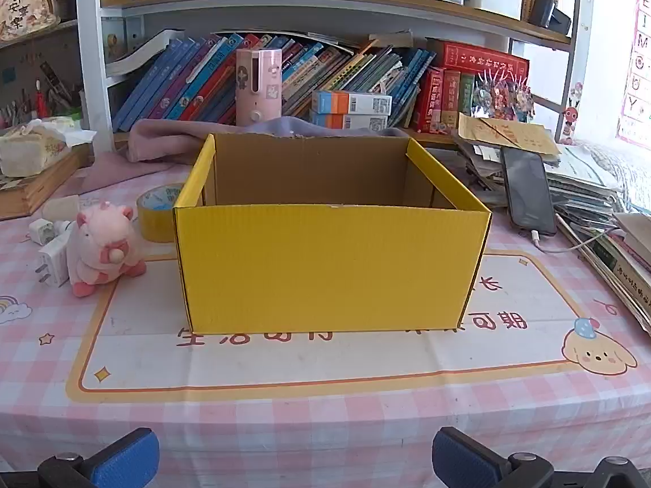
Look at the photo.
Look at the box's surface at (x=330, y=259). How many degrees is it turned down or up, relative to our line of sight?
33 degrees down
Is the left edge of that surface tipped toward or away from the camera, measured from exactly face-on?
Toward the camera
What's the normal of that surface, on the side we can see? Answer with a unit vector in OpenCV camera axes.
[0.13, 0.50, -0.85]
